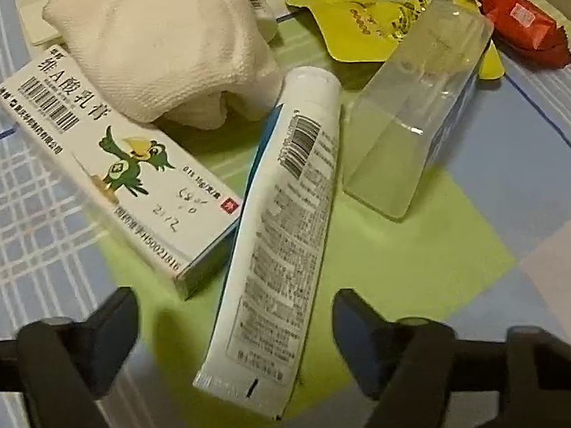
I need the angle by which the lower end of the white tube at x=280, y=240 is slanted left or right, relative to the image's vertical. Left by 12°.
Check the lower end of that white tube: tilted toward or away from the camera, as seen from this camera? Toward.
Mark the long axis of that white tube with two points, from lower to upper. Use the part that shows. x=240, y=410 and x=315, y=68
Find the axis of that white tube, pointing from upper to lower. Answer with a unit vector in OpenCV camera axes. x=-0.19, y=0.88, z=-0.44
